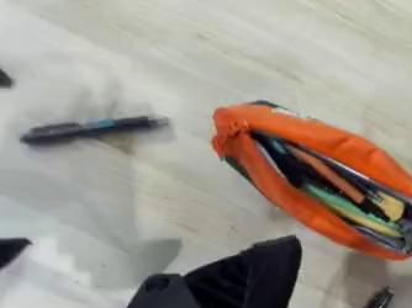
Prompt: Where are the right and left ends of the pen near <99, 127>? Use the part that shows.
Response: <168, 119> and <20, 137>

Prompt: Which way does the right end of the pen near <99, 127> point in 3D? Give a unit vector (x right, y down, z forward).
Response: (0.94, -0.15, -0.29)

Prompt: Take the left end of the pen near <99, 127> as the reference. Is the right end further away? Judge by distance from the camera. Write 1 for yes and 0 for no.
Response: 0

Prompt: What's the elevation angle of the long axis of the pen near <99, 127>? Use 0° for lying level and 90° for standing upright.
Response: 2 deg.

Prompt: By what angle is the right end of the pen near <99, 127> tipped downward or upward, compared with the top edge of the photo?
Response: Upward by 7 deg.

